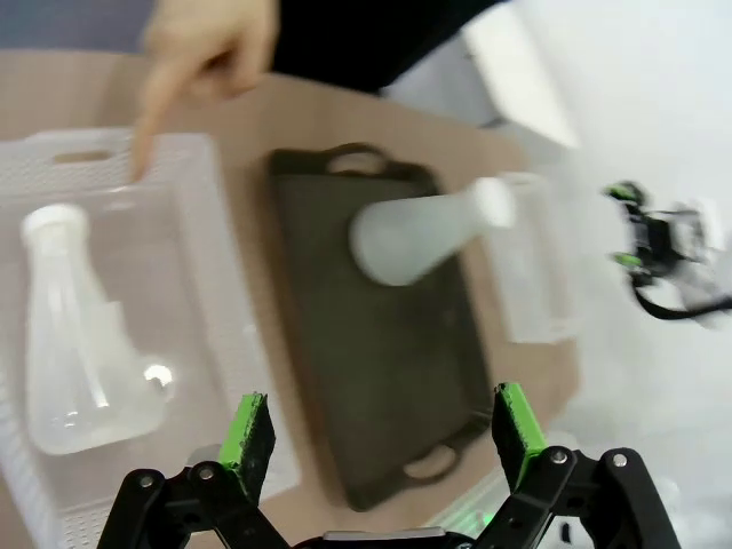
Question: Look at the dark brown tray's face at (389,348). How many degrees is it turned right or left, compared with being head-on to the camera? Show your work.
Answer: Normal (right, down, forward): x=0.64, y=-0.22, z=-0.74
Result: right by 43 deg

